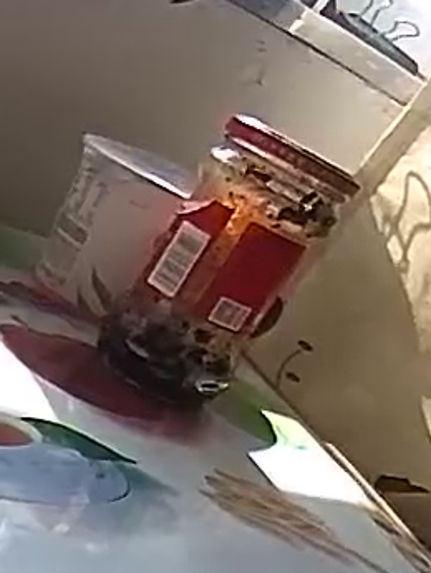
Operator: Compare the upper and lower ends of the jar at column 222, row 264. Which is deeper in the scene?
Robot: Lower
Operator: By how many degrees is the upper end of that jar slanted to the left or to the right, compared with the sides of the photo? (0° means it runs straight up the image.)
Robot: Right by 33 deg
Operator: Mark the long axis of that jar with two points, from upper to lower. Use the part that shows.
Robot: column 303, row 145 and column 144, row 387
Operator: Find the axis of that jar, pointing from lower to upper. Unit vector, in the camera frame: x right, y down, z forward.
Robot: x=0.51, y=-0.85, z=-0.17
